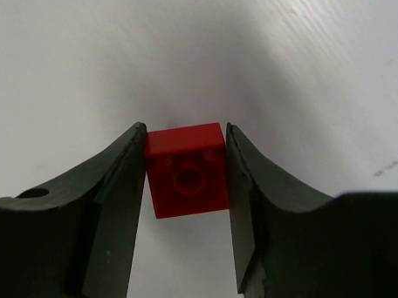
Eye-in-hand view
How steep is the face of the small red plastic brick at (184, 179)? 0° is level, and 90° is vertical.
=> 13°
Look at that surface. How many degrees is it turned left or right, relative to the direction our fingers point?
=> 5° right
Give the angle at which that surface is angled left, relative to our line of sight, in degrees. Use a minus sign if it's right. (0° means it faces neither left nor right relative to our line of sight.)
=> -2
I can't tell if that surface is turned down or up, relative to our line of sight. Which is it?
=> down
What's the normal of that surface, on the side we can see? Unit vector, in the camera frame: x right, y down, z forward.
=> [0.06, 0.54, -0.84]
